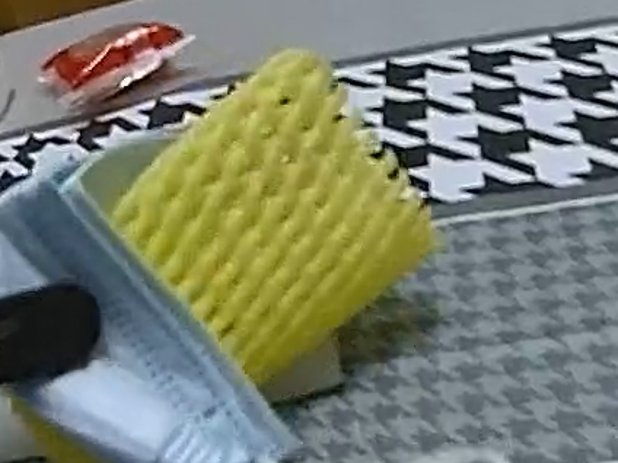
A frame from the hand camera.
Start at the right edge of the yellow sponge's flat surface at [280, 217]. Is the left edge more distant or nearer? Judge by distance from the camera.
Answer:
Nearer.
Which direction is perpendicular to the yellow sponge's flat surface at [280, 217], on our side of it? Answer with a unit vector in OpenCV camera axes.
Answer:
(0.28, 0.05, -0.96)
